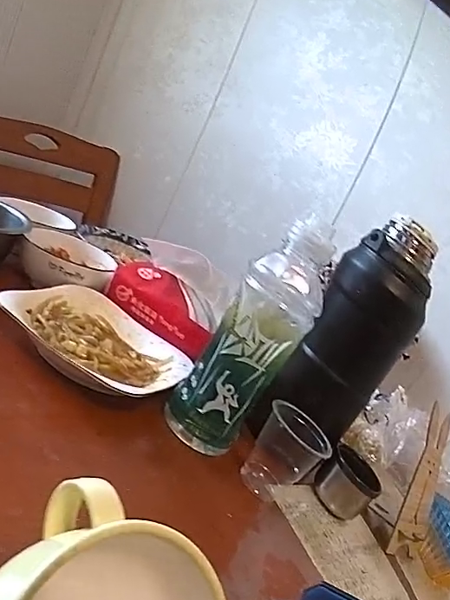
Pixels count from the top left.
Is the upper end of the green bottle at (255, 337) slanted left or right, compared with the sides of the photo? right
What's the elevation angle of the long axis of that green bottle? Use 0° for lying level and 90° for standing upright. 87 degrees
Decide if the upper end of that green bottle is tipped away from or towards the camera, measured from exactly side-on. towards
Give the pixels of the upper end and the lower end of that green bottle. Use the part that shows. (316, 227) and (186, 445)
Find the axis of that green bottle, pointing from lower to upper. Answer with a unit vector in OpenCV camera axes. (0.51, -0.85, -0.16)
